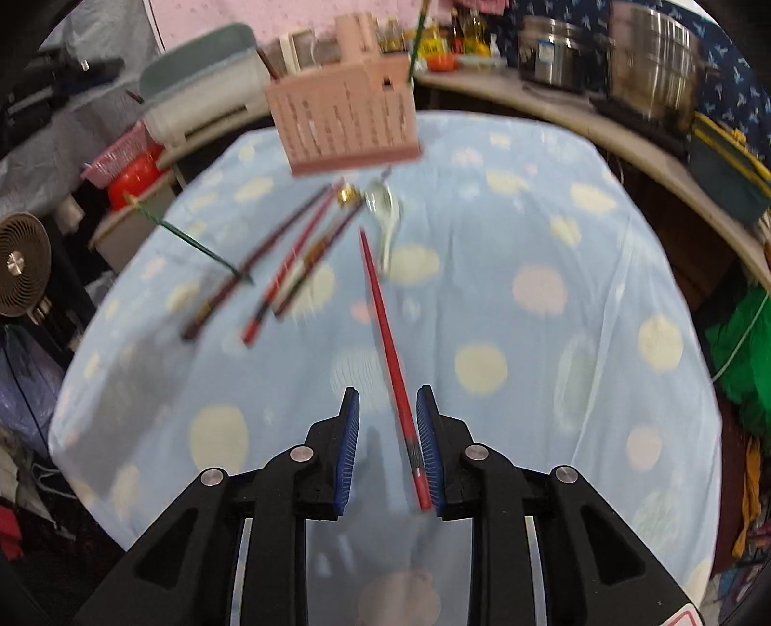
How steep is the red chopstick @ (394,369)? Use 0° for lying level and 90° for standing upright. 2°
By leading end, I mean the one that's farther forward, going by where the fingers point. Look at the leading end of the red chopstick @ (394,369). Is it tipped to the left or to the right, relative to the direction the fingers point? to the left
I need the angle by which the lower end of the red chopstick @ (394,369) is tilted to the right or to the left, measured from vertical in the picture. 13° to the right
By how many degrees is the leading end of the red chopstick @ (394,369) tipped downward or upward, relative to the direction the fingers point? 37° upward
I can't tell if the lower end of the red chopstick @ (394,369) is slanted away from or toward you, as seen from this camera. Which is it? toward me
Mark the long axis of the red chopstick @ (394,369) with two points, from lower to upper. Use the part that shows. (428,509) and (361,228)
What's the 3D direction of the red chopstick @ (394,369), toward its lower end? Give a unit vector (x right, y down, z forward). [0.19, 0.75, -0.63]
